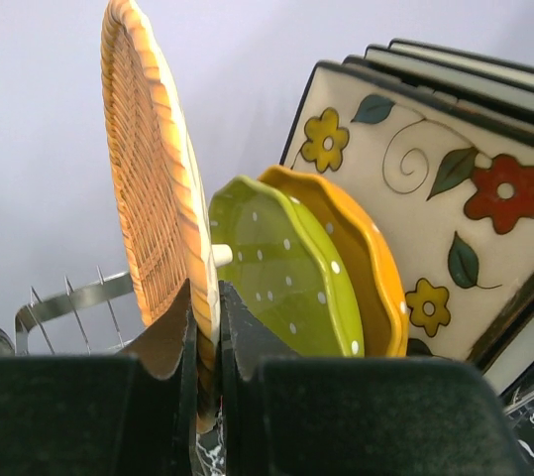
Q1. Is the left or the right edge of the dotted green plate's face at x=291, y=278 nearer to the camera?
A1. Right.

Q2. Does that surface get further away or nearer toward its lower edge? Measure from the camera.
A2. Further away.

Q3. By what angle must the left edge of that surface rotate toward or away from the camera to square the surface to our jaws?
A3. Turn it toward the camera by 70 degrees.

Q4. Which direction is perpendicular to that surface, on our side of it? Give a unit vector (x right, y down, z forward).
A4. x=-0.91, y=0.21, z=-0.37

